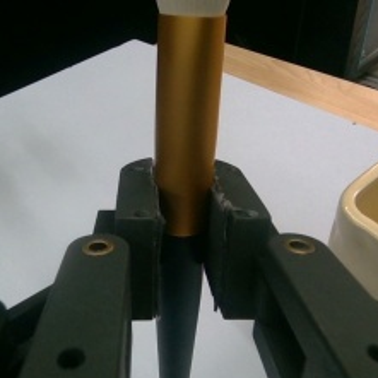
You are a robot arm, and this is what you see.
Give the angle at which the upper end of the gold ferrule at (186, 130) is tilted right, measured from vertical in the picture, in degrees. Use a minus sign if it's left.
3
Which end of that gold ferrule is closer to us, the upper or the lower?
Upper.
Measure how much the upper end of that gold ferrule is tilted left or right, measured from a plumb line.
11° right.
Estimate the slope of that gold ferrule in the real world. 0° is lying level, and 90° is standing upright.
67°.
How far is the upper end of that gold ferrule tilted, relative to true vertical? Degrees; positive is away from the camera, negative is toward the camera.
21
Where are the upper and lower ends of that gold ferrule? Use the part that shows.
(191, 14) and (181, 234)
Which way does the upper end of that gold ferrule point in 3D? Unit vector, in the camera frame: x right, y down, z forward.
(0.05, -0.93, -0.35)
